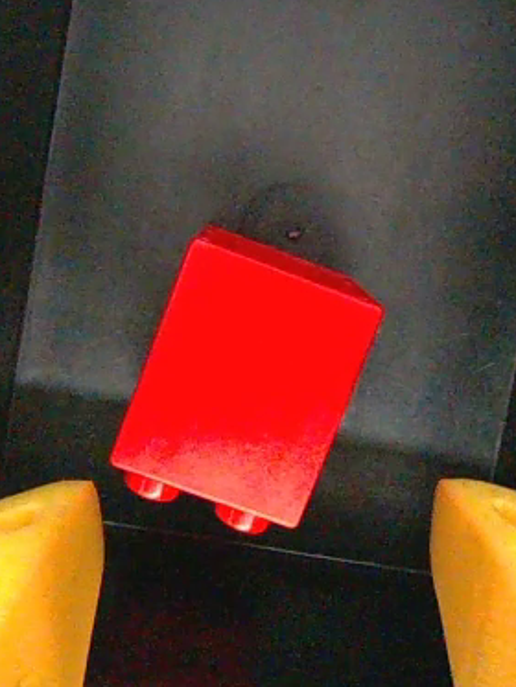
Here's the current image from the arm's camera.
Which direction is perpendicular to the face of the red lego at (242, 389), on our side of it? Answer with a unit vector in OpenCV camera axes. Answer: (0.02, 0.21, -0.98)
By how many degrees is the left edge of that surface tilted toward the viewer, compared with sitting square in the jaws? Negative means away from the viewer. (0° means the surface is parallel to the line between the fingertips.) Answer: 1
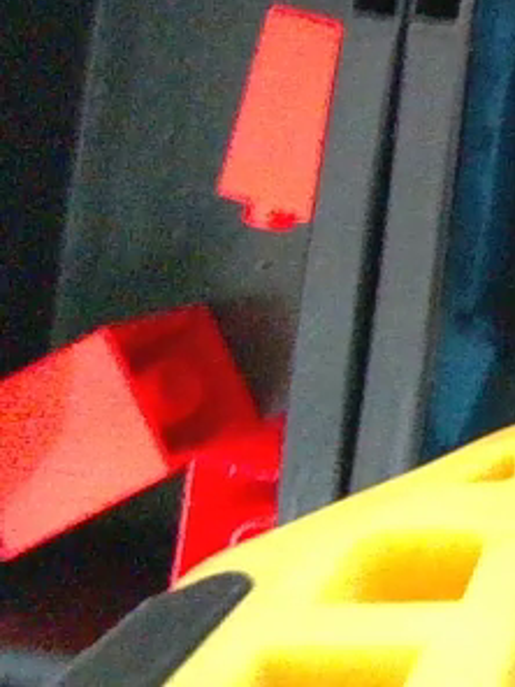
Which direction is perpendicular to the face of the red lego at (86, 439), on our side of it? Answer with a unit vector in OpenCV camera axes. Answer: (-0.49, 0.19, -0.85)
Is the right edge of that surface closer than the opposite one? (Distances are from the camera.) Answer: yes
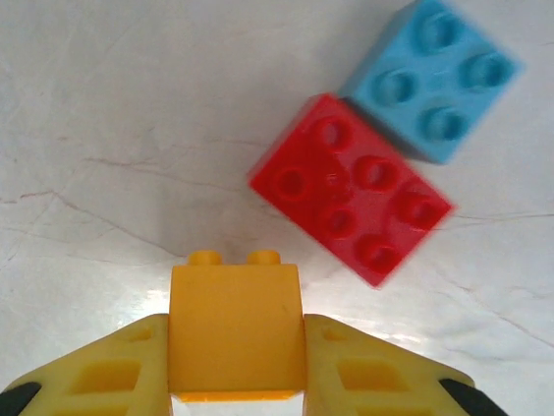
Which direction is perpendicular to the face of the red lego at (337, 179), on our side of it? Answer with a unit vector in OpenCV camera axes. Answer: (0.12, 0.22, -0.97)
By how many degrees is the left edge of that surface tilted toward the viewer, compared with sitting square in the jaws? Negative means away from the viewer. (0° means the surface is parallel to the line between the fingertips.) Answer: 1
